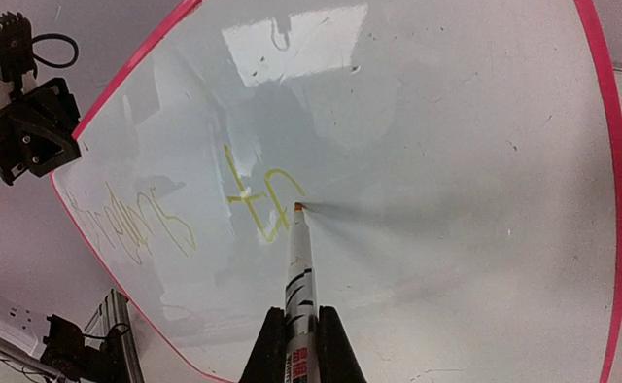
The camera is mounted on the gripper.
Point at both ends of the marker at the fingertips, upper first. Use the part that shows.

(299, 203) and (301, 382)

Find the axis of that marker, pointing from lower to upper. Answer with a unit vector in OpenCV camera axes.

[-0.03, -0.49, 0.87]

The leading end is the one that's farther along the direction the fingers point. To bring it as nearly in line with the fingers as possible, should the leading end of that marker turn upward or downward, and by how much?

turn it 4 degrees up

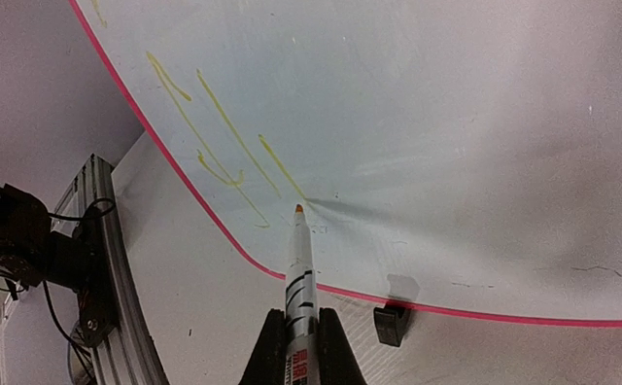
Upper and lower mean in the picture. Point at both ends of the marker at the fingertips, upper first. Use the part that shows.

(301, 204) and (300, 384)

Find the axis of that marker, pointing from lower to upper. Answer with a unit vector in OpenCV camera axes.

[-0.02, -0.58, 0.81]

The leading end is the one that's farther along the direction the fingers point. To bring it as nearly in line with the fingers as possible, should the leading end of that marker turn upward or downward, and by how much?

turn it 2 degrees down

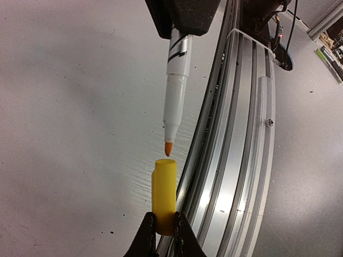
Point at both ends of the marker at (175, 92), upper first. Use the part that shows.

(182, 27) and (168, 156)

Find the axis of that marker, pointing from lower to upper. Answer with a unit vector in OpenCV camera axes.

[0.11, -0.97, -0.22]

